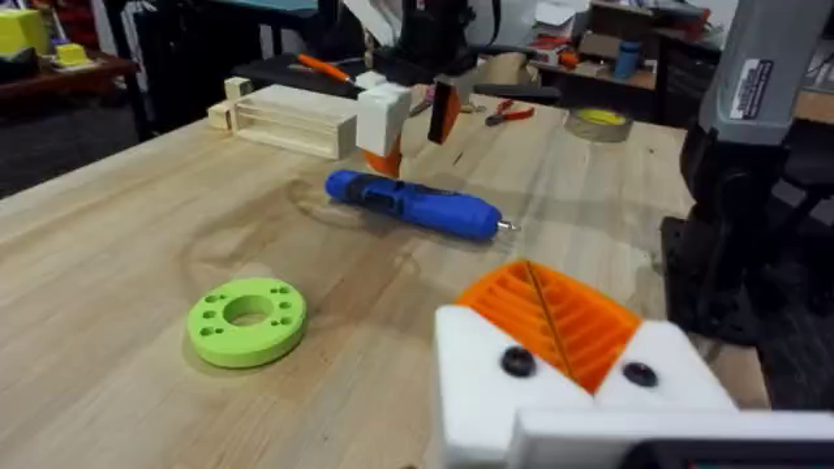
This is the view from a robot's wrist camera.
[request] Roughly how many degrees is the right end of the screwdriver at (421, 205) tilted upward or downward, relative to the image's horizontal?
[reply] downward by 15 degrees
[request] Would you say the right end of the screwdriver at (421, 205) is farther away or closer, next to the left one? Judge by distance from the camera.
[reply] closer
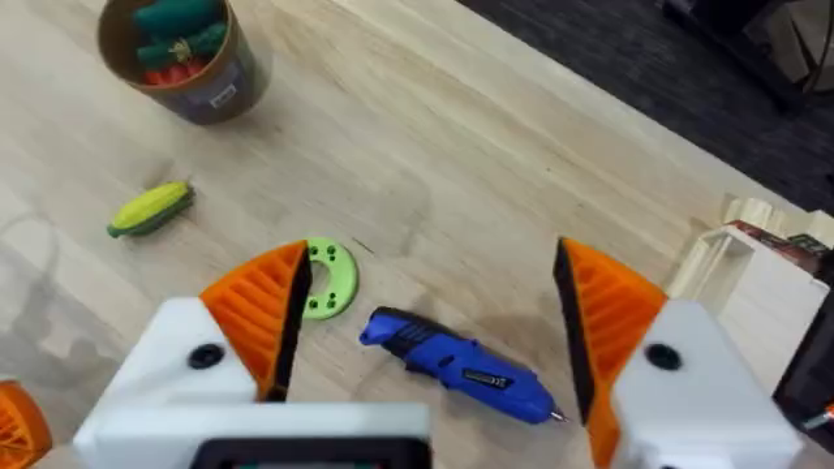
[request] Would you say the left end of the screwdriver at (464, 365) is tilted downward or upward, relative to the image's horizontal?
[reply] upward
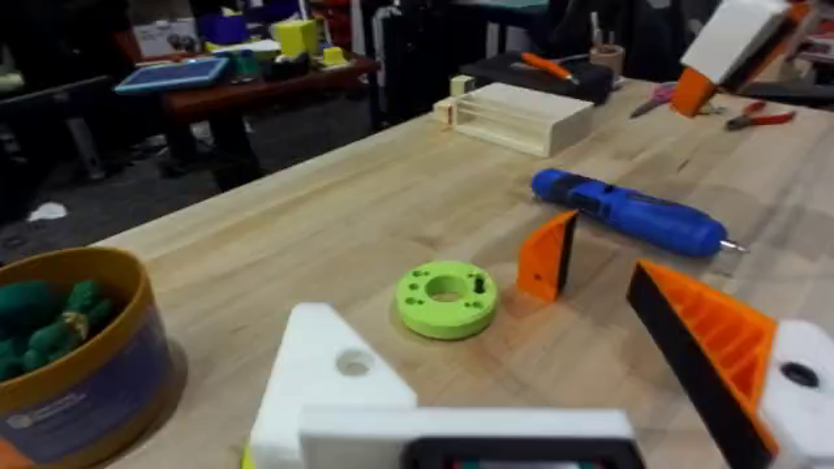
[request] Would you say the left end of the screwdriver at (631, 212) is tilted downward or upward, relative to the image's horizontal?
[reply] upward
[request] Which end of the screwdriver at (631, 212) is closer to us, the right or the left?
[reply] the right end
